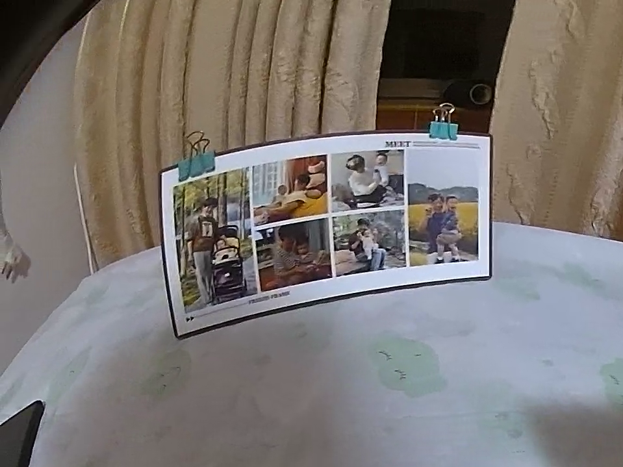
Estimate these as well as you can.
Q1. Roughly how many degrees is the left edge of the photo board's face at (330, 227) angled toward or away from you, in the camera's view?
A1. toward by 5°

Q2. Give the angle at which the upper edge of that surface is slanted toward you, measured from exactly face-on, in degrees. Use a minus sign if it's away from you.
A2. -2

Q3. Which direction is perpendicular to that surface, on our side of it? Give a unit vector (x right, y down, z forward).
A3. (0.05, -0.02, -1.00)

